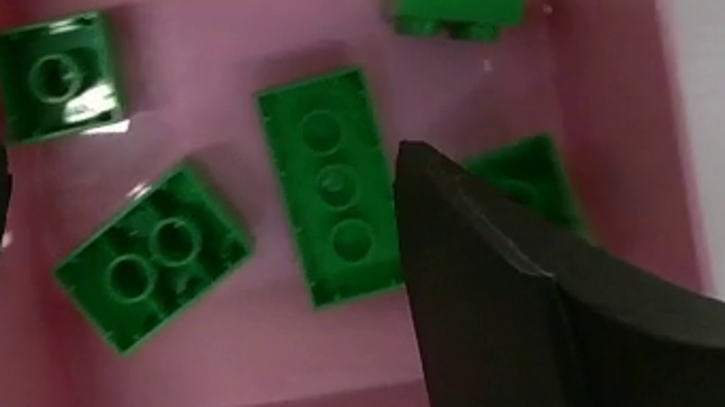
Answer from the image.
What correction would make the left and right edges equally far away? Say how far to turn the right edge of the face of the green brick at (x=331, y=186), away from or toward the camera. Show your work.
Normal (right, down, forward): x=0.14, y=0.00, z=-0.99
Result: turn it toward the camera by 6°
